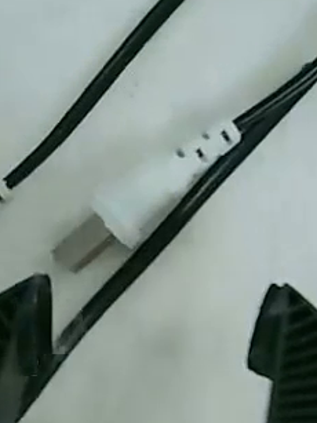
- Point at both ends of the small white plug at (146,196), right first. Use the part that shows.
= (235,126) and (59,264)
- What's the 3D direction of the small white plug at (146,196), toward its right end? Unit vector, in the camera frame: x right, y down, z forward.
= x=0.79, y=-0.62, z=0.02
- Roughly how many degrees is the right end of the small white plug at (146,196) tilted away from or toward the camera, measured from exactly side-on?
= away by 1°
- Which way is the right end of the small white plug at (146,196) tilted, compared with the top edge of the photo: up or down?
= up
